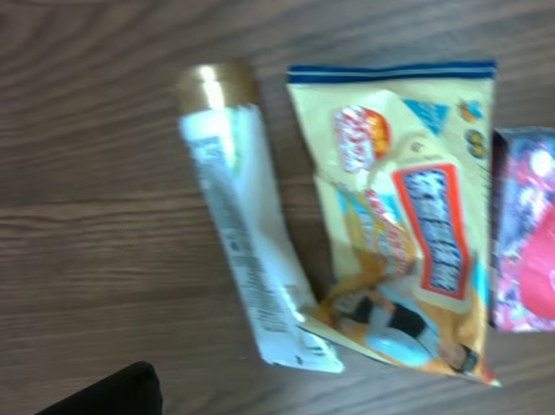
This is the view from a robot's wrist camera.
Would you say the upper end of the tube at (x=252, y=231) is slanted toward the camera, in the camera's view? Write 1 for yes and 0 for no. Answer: 1
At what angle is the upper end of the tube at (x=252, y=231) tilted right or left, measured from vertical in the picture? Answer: Left by 17 degrees.
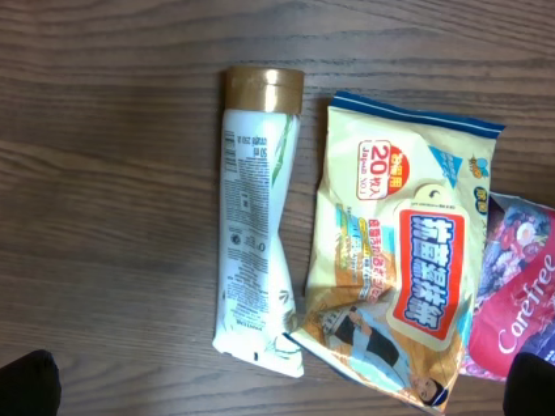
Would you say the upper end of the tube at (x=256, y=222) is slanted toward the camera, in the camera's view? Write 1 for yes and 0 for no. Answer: 1
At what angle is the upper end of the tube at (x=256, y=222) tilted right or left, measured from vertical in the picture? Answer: Right by 2 degrees.
